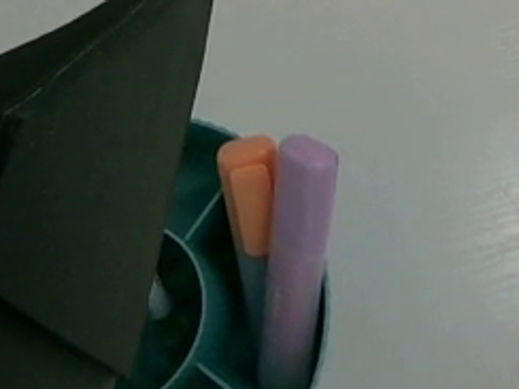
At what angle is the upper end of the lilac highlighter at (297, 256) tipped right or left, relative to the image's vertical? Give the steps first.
Ends: upper (309, 137); lower (285, 388)
Result: 5 deg right
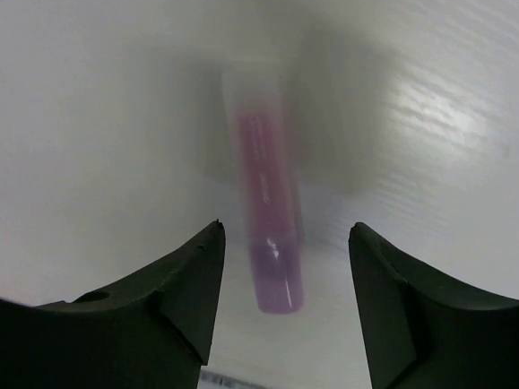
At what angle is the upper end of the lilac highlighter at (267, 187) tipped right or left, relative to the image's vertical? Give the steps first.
Ends: upper (252, 62); lower (282, 314)
Result: 7 deg left
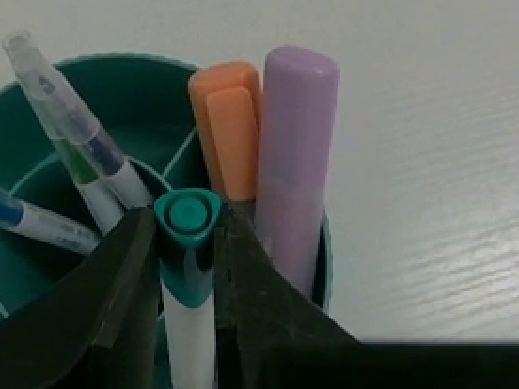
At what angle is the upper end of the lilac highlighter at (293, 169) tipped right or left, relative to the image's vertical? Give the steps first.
Ends: upper (303, 46); lower (283, 294)
Result: 5 deg right
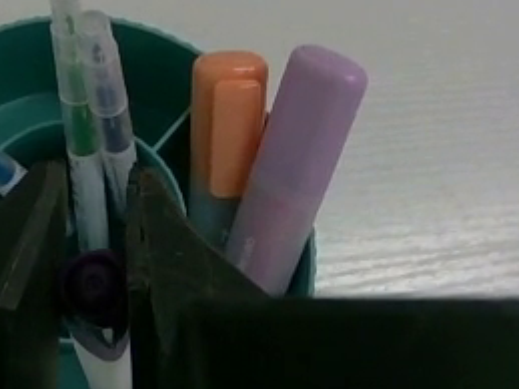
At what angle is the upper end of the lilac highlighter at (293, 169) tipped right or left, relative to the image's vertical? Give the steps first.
Ends: upper (333, 51); lower (252, 287)
Result: 19 deg right
